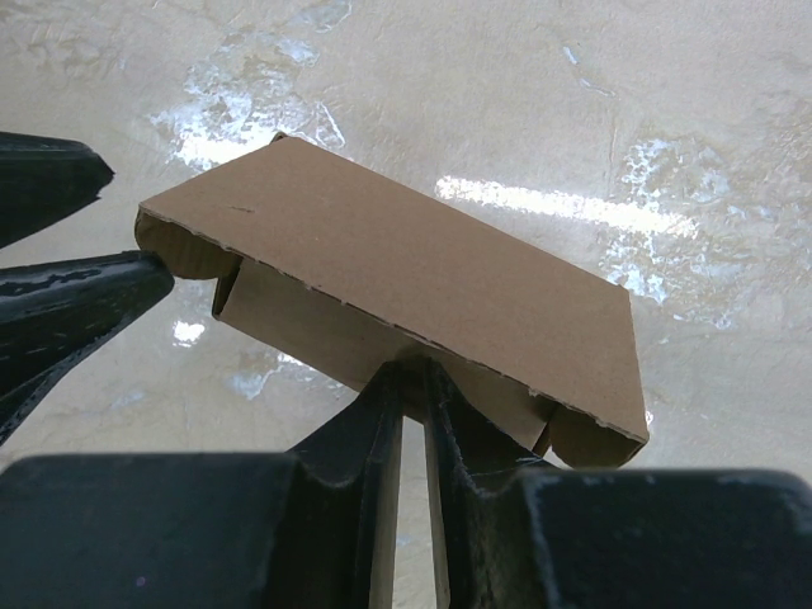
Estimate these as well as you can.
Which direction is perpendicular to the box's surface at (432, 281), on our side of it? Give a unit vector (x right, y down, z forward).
(0.30, -0.74, -0.60)
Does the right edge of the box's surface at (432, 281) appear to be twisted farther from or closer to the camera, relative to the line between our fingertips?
farther from the camera
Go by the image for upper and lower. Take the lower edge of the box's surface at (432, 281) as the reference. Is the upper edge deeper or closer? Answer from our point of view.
deeper
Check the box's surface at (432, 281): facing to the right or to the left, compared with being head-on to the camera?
to the right
